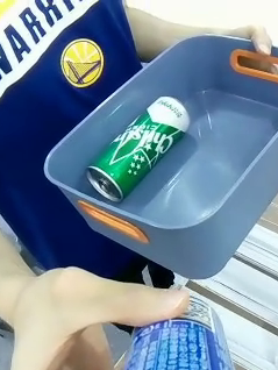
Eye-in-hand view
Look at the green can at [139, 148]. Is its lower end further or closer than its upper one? closer
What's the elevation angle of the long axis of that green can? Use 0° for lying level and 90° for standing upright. 2 deg
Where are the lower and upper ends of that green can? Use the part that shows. [97, 191] and [183, 105]
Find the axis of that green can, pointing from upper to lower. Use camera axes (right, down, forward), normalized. [-0.64, 0.69, -0.35]
